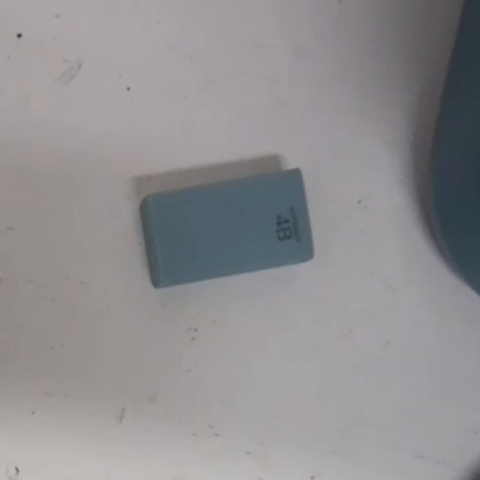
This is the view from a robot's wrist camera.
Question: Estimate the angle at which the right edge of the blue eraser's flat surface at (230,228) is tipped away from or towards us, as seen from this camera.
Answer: Away by 20°.

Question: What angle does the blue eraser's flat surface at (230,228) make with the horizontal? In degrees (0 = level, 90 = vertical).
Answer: 2°.

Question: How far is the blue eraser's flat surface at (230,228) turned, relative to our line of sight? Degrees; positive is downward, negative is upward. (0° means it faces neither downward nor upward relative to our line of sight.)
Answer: -12

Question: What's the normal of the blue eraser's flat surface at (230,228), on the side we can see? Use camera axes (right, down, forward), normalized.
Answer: [0.34, -0.19, -0.92]

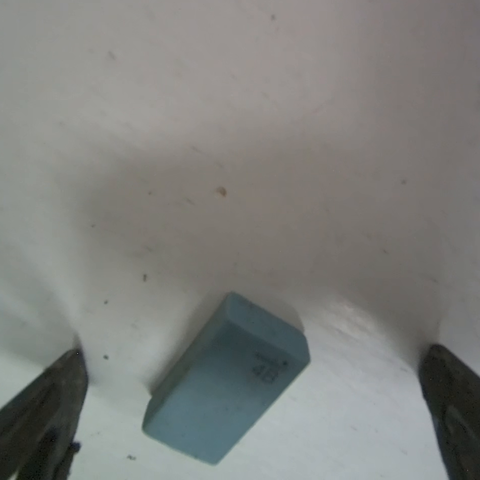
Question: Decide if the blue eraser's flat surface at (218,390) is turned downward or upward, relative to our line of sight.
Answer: Down.

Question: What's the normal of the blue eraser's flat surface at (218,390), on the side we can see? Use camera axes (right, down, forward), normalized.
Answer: [-0.04, 0.51, -0.86]

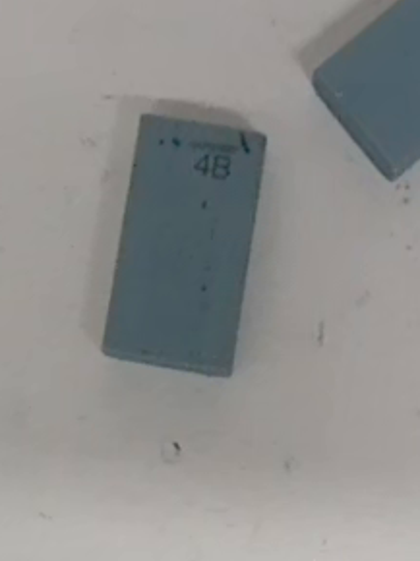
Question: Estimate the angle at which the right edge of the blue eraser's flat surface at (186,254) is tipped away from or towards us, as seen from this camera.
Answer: Towards by 4°.

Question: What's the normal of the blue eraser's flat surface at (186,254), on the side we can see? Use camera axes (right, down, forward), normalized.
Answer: [-0.05, -0.21, -0.98]

